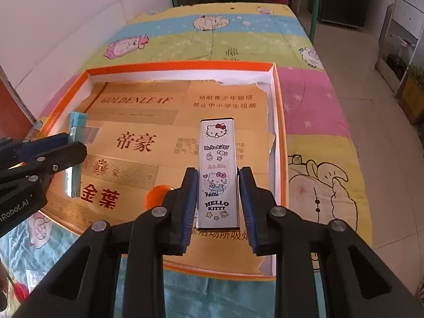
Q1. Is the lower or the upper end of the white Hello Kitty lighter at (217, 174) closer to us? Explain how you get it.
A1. Ends: lower (218, 231); upper (216, 117)
Axis, upper to lower (right, down, forward): [0.01, 0.91, -0.42]
Result: the lower end

